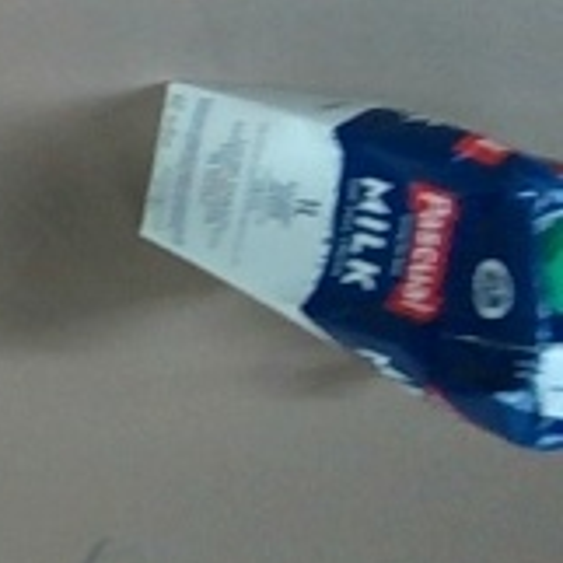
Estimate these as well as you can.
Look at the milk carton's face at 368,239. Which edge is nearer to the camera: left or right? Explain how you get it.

Normal (right, down, forward): [-0.79, -0.02, -0.62]
Result: The right edge

